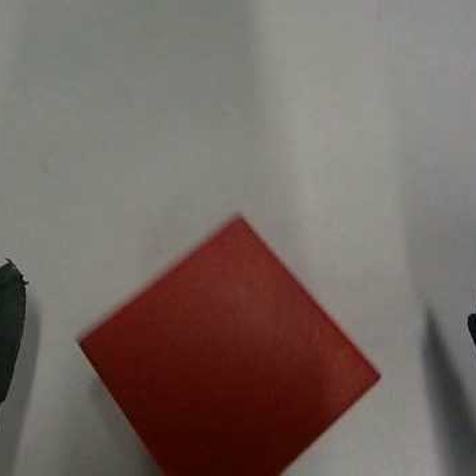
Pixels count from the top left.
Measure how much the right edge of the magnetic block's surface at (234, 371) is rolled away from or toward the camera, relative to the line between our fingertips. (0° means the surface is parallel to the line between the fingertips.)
toward by 1°
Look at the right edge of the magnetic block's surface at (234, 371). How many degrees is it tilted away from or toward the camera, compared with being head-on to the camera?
away by 1°
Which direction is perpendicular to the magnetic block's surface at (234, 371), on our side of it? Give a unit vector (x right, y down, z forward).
[0.03, -0.28, -0.96]
